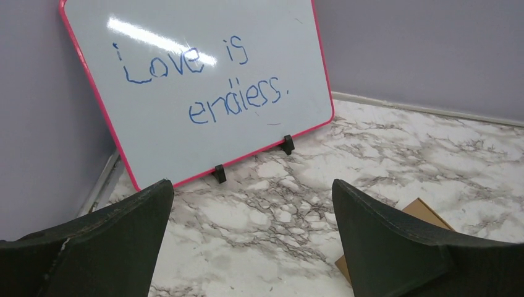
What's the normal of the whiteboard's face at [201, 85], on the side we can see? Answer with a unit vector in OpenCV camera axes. (0.48, 0.11, -0.87)
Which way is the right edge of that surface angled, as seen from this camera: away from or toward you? away
